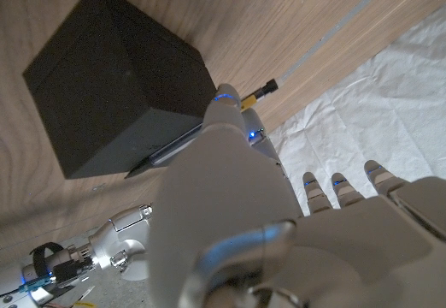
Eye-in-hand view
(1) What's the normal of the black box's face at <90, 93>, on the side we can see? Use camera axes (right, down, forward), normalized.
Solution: [-0.51, 0.03, -0.86]
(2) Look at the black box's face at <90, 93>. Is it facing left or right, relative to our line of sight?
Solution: left
